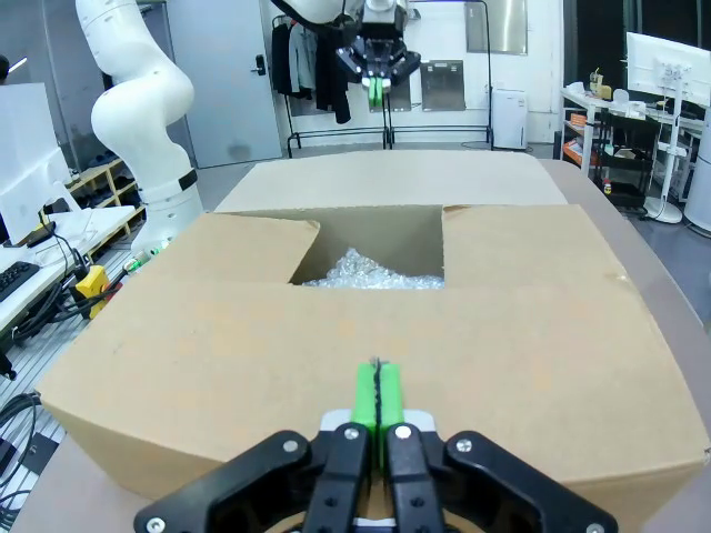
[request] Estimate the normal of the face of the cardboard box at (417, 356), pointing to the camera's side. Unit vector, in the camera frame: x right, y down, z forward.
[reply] (-0.09, -0.84, -0.53)
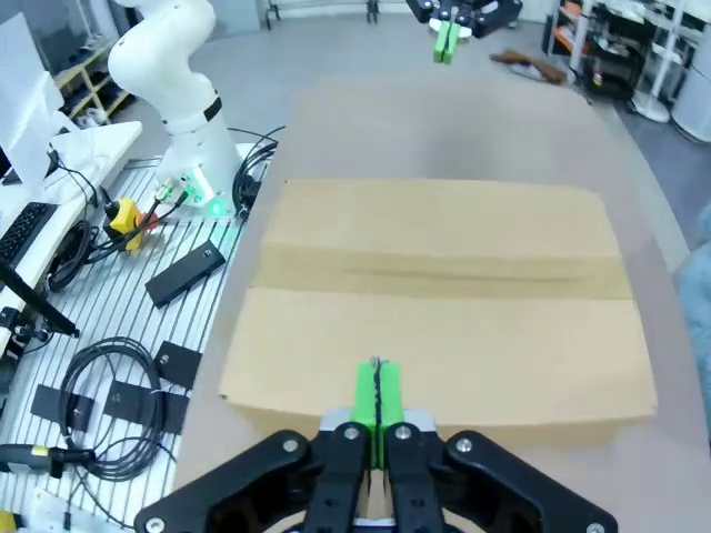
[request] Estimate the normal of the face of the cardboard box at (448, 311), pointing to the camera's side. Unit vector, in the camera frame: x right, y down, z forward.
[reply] (-0.08, -0.60, -0.80)
